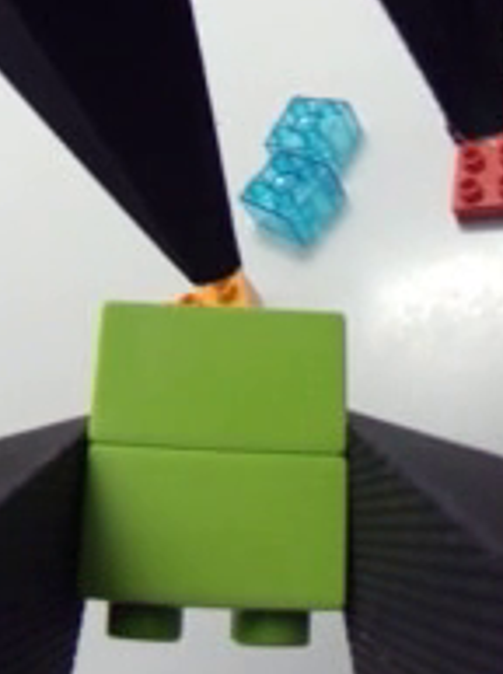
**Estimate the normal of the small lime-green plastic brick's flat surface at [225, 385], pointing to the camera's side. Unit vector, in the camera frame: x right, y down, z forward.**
[0.02, -0.23, -0.97]

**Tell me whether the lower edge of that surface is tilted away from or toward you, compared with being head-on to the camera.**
toward

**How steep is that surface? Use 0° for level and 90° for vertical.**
32°

